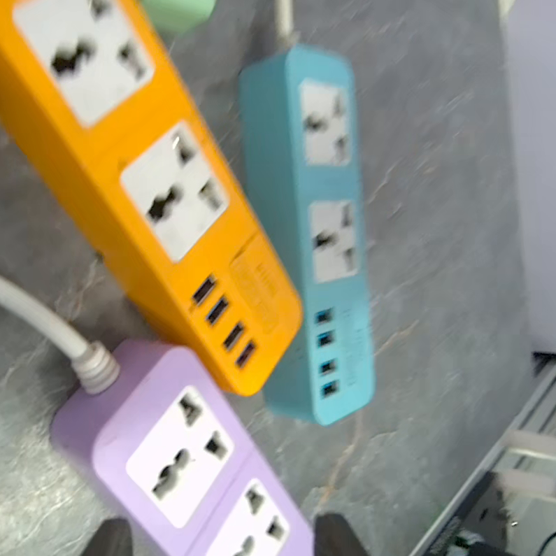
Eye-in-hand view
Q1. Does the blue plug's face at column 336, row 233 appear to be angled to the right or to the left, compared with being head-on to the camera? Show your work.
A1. Normal (right, down, forward): (0.74, -0.01, -0.67)
Result: Right

